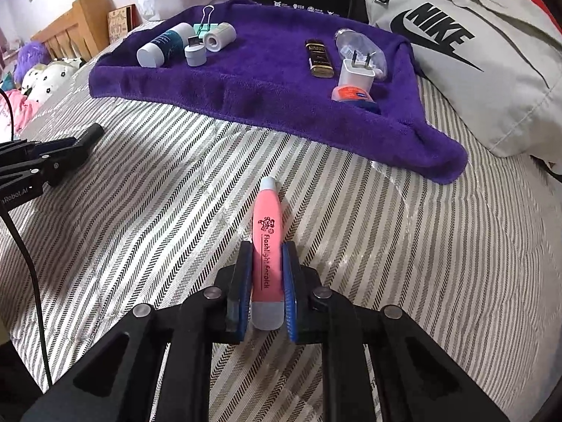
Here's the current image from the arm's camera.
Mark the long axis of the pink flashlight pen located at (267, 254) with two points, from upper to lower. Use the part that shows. (266, 176) and (267, 330)
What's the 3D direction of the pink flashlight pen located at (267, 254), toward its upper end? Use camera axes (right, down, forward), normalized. [-0.04, -0.89, 0.45]
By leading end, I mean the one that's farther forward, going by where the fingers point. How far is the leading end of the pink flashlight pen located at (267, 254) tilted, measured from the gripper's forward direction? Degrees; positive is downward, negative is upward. -43
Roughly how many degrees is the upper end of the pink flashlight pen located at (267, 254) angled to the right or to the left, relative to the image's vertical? left by 1 deg
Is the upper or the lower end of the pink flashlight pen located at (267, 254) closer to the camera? lower
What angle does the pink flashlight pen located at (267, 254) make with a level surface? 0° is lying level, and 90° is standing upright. 2 deg
